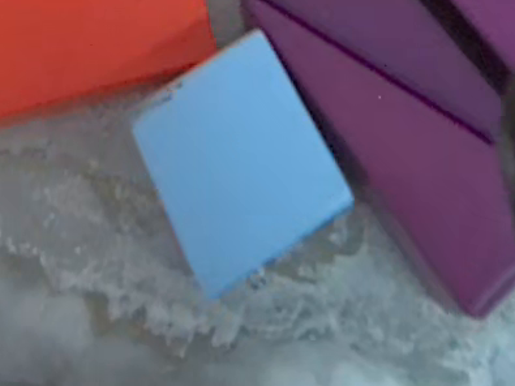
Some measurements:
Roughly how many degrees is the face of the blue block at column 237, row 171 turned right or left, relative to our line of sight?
left by 1°

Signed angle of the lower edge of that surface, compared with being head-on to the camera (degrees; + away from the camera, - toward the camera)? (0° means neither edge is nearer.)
-3

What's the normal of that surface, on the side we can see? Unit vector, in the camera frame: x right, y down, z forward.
x=-0.01, y=-0.04, z=-1.00

